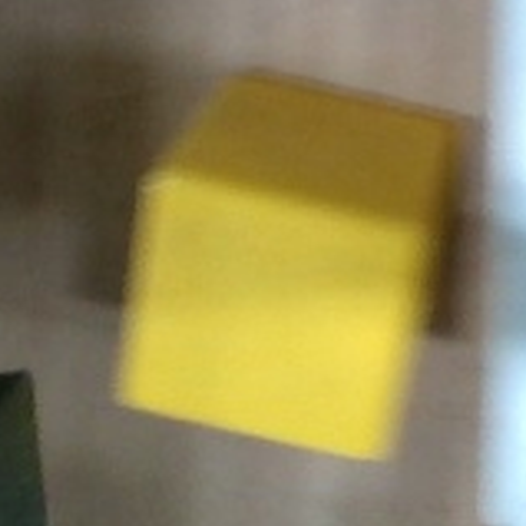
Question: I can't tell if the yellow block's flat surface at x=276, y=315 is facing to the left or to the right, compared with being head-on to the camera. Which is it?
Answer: Left.

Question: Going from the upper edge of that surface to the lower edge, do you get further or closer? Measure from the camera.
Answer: Further.

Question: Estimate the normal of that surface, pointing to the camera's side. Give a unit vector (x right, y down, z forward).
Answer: [-0.27, 0.48, -0.83]

